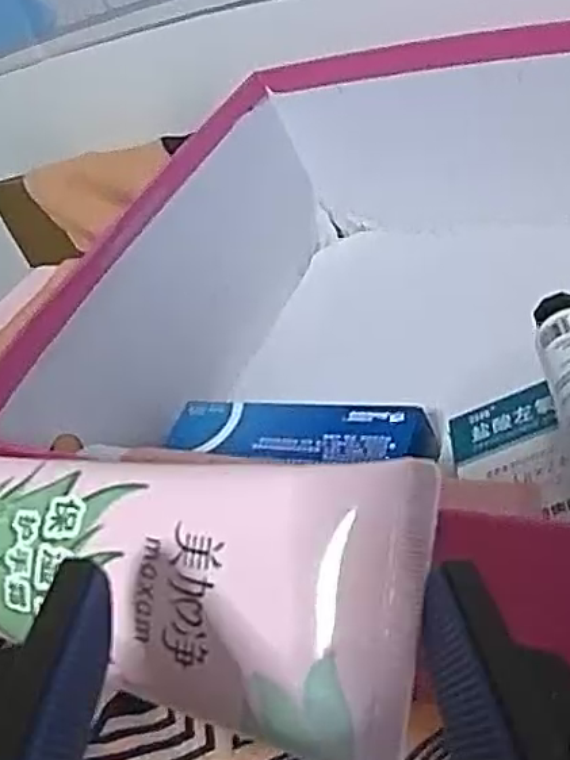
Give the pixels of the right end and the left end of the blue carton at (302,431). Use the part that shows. (440,434) and (163,427)
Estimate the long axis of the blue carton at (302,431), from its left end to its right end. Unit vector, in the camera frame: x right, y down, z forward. x=0.85, y=-0.01, z=-0.52
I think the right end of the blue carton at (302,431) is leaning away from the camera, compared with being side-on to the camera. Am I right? No.
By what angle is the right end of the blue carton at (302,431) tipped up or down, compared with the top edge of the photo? 1 degree down.
